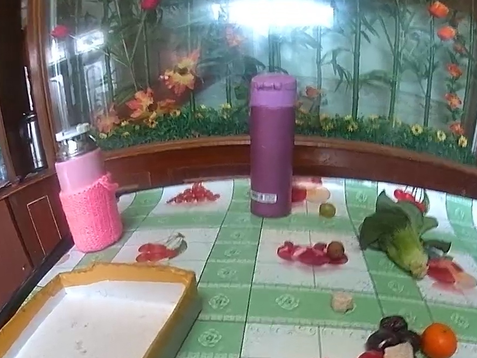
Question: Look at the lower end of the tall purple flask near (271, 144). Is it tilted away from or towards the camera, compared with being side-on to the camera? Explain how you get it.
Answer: Ends: lower (270, 217); upper (272, 73)
Axis, upper to lower (right, down, forward): x=0.04, y=0.96, z=0.29
Result: away from the camera

